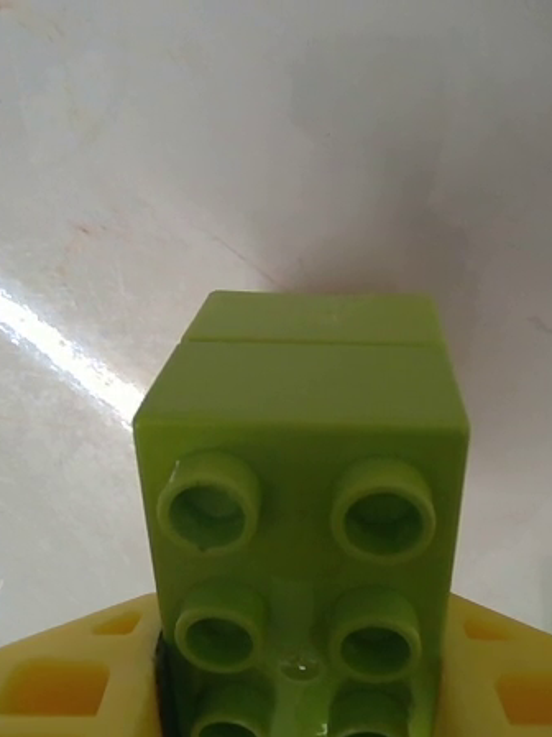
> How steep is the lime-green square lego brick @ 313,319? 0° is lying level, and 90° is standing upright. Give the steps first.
Ends: right 443,321; left 184,317
Axis, left to right (right, down, forward): [1.00, 0.02, -0.05]
Up: [-0.12, 0.38, -0.92]
Result: 4 degrees
